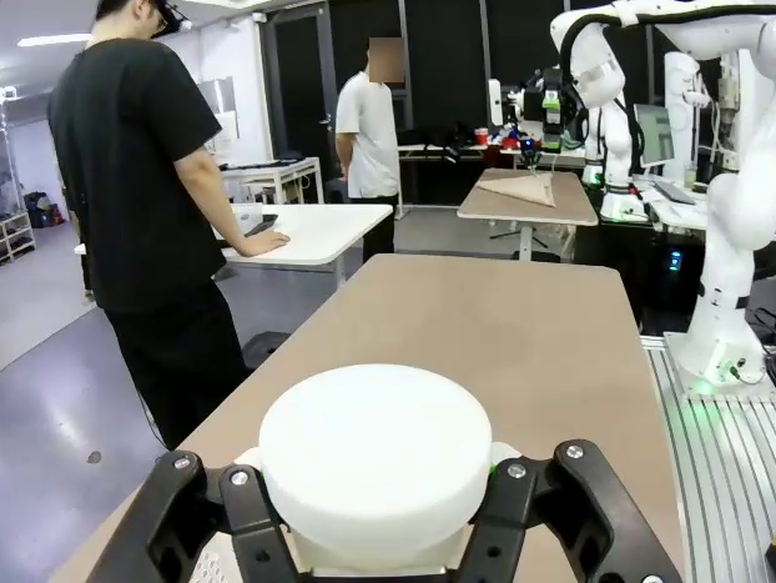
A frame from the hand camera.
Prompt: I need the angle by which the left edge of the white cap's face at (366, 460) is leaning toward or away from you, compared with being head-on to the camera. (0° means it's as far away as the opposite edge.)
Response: 6 degrees away

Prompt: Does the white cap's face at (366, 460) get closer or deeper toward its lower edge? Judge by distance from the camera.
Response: closer

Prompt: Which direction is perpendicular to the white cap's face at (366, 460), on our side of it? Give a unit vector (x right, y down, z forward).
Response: (-0.05, -0.89, -0.45)

